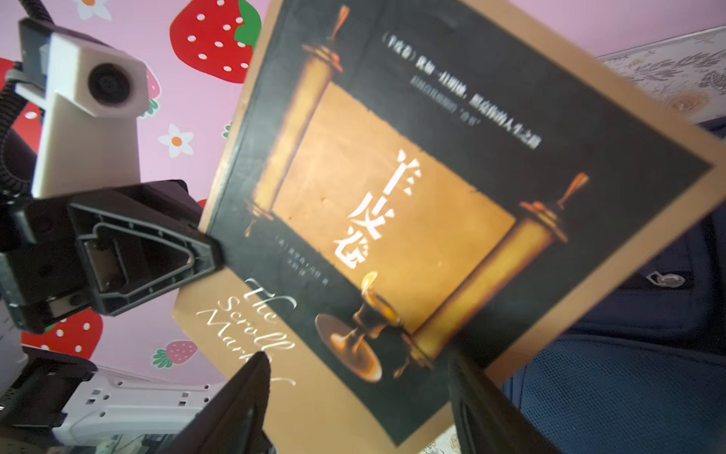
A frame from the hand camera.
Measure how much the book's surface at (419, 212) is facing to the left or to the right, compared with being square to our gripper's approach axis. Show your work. Normal (right, down, forward): x=-0.33, y=0.24, z=-0.91
Fingers: x=-0.03, y=-0.47, z=0.88
Result: To the left by 21°
